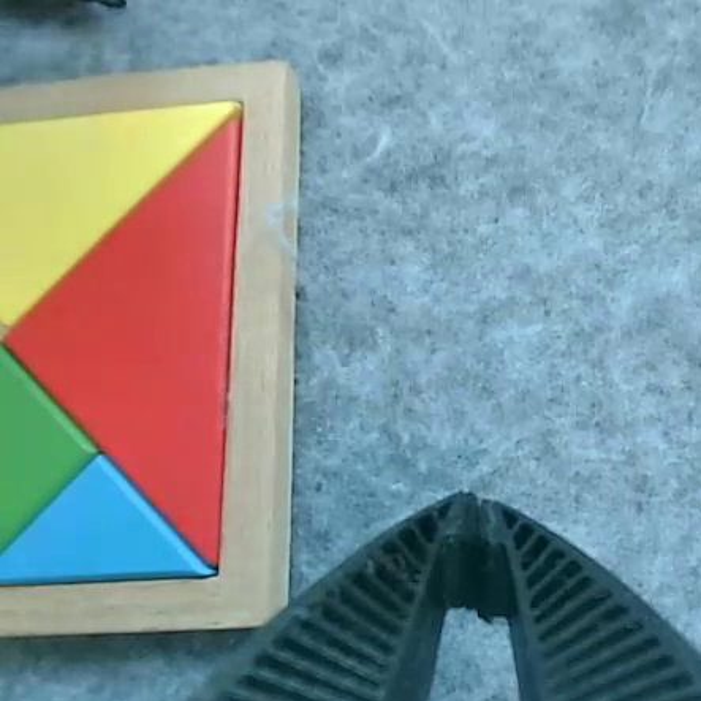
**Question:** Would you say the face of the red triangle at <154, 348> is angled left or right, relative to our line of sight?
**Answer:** Left.

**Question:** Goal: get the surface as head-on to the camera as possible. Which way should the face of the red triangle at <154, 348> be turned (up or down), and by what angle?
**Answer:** Turn it down by 18 deg.

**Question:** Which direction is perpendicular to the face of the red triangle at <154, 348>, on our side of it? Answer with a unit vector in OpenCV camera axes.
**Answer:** (-0.28, -0.27, -0.92)

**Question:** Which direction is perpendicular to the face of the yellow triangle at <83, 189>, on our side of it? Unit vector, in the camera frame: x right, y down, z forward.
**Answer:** (-0.28, -0.28, -0.92)

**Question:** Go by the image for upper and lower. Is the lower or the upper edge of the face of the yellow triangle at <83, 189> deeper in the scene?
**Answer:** The upper edge.

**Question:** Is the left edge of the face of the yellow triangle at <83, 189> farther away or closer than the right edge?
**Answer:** Farther away.

